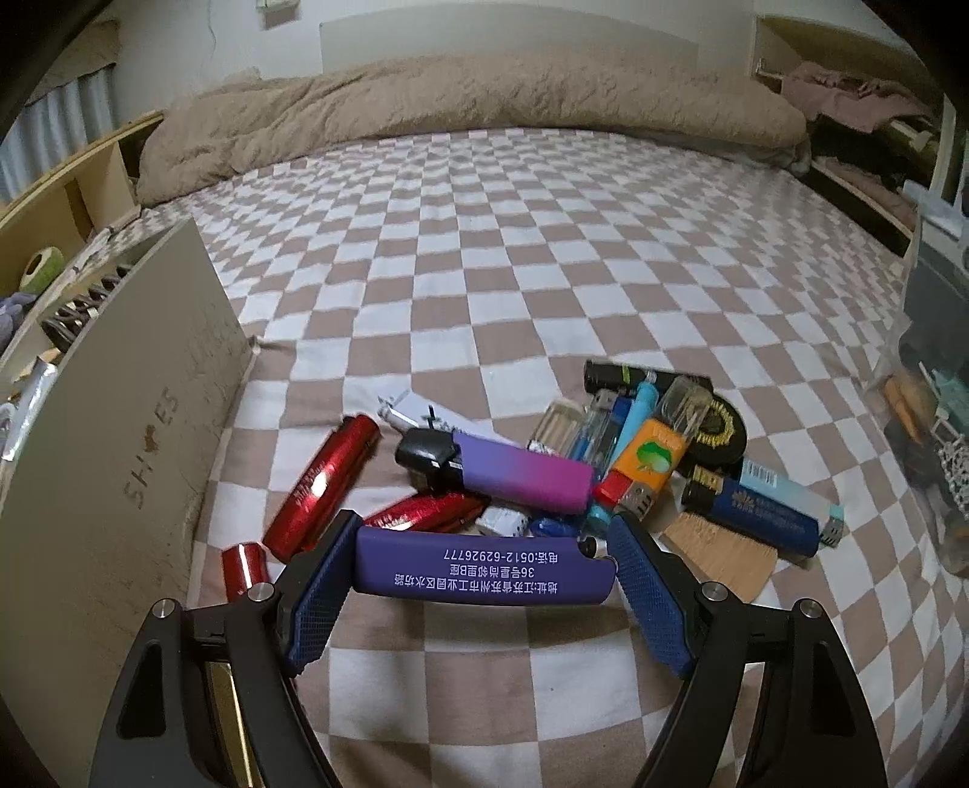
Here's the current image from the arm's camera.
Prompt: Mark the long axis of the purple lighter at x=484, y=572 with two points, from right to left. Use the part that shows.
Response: x=616, y=572 and x=353, y=559

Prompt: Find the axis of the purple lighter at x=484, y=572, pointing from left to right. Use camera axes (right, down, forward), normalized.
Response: [1.00, 0.04, -0.04]

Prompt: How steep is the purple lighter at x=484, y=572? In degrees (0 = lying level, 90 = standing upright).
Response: 2°

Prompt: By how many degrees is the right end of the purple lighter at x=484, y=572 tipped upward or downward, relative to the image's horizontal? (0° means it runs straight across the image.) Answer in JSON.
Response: {"direction": "down", "degrees": 3}

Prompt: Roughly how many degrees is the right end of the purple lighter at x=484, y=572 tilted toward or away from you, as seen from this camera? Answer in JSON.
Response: {"direction": "toward", "degrees": 1}

